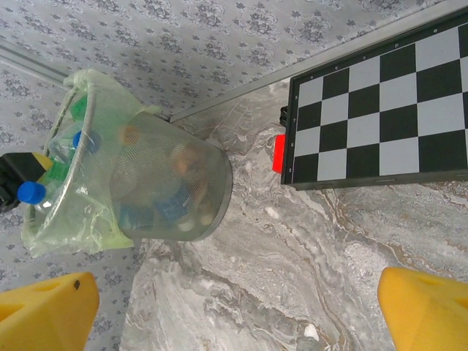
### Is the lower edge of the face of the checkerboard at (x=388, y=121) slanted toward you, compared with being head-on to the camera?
yes

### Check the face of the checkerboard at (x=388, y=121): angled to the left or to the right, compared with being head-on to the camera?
to the left

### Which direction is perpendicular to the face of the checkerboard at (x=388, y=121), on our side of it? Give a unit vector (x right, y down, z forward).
x=-0.71, y=-0.26, z=-0.65

